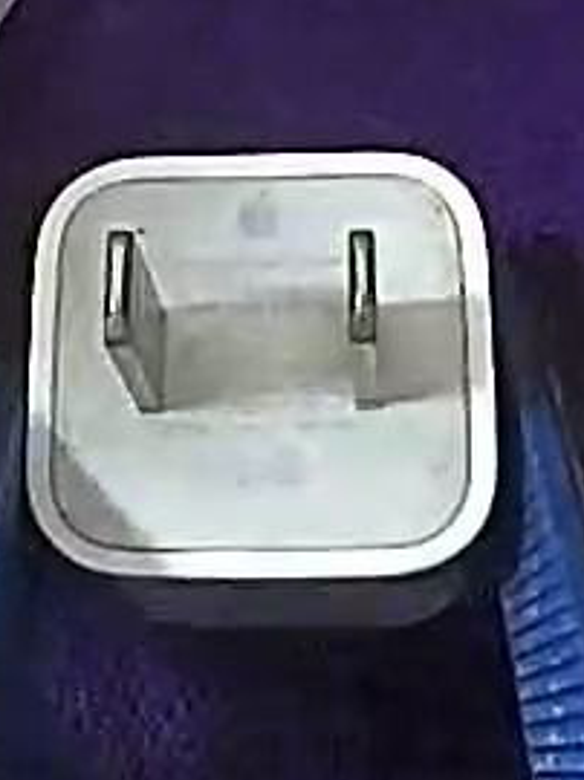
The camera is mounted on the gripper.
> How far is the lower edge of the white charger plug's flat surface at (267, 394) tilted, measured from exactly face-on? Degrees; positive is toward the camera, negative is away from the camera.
22
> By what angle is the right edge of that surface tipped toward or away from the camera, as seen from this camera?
Toward the camera by 7 degrees.
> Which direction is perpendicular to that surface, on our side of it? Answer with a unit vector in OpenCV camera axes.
x=-0.10, y=-0.37, z=-0.92
